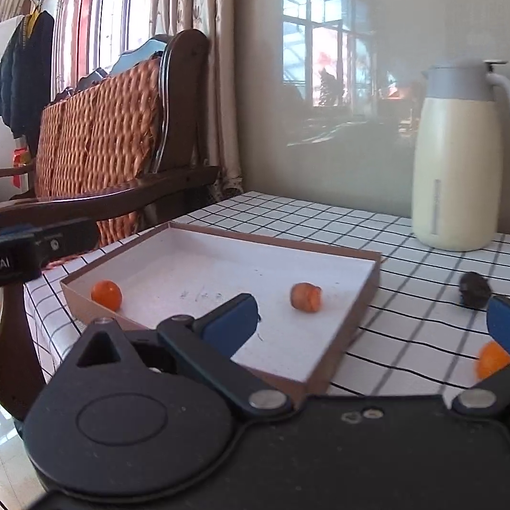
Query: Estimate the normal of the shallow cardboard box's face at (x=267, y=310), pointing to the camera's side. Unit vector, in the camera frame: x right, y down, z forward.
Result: (-0.12, -0.89, -0.43)
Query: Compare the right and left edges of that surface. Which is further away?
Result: The left edge.
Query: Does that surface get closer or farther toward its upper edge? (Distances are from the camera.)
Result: Farther.
